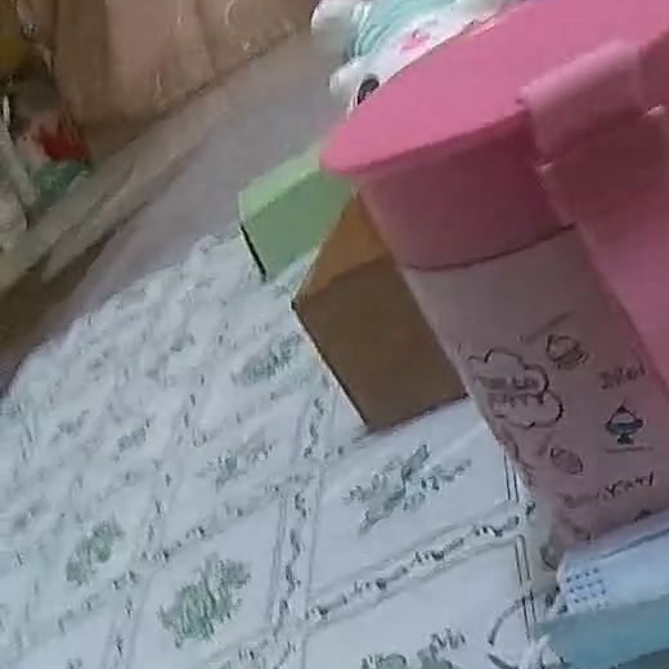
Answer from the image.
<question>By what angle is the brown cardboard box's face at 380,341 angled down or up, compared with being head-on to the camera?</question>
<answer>32 degrees down</answer>
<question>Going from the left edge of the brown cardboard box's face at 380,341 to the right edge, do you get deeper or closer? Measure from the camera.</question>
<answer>Closer</answer>
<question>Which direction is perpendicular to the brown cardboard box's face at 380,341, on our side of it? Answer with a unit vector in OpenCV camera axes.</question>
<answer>x=-0.27, y=0.51, z=-0.82</answer>
